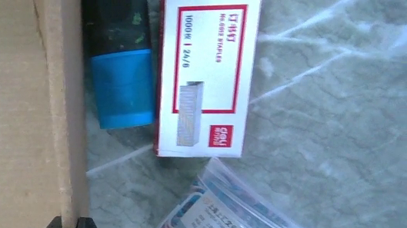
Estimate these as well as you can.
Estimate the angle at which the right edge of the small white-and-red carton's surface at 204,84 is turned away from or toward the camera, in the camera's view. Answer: 12 degrees away from the camera
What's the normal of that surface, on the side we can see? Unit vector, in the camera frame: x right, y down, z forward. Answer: [0.20, 0.12, -0.97]
